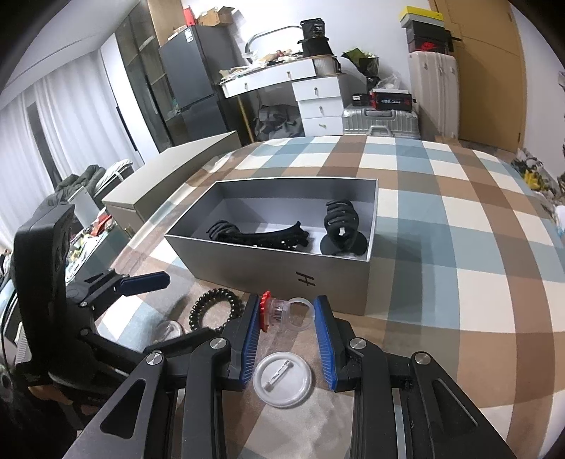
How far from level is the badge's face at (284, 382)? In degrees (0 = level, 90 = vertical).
4 degrees
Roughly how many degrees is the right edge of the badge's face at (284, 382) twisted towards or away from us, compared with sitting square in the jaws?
16 degrees towards
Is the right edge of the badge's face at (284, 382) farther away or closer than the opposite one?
closer
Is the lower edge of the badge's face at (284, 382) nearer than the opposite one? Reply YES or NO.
YES
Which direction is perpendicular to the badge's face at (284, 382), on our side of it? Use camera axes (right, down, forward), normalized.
[-0.29, -0.72, -0.63]
